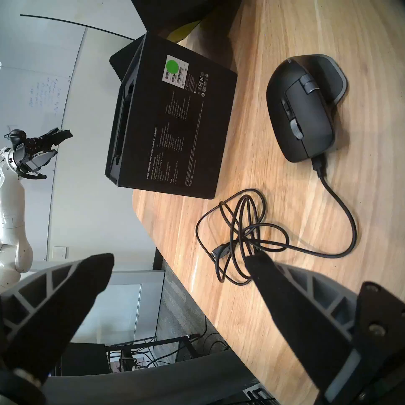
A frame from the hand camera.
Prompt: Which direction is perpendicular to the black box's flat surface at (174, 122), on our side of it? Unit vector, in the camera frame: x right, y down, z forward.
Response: [0.52, 0.18, -0.84]

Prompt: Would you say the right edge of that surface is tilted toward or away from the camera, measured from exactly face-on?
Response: Away from the camera

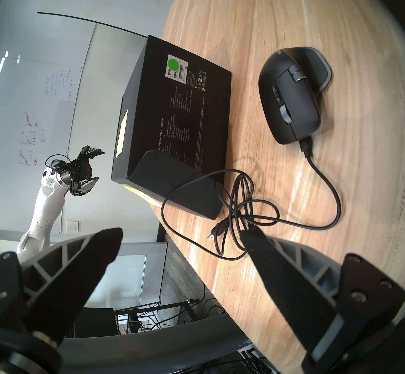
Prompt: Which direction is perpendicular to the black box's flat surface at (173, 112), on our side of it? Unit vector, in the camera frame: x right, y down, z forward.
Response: [0.55, 0.02, -0.84]

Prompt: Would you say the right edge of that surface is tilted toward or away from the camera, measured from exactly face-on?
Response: Away from the camera

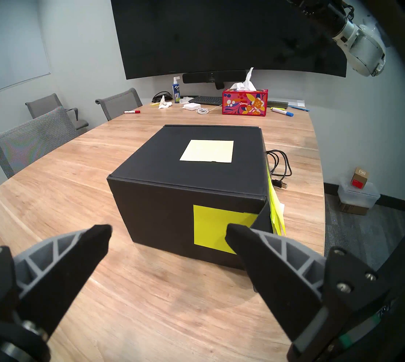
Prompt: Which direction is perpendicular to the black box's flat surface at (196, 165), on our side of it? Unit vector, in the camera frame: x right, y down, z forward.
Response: [-0.02, -0.81, -0.59]

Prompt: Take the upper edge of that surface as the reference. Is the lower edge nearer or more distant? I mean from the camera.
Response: Nearer

